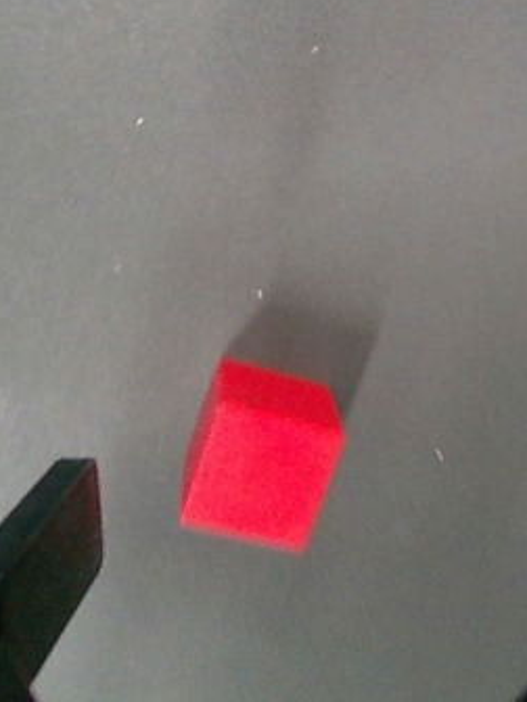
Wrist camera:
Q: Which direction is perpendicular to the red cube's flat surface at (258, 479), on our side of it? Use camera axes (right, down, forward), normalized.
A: [0.02, 0.31, -0.95]
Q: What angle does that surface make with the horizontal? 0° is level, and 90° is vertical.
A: 1 degree
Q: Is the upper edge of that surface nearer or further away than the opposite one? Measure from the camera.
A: Nearer
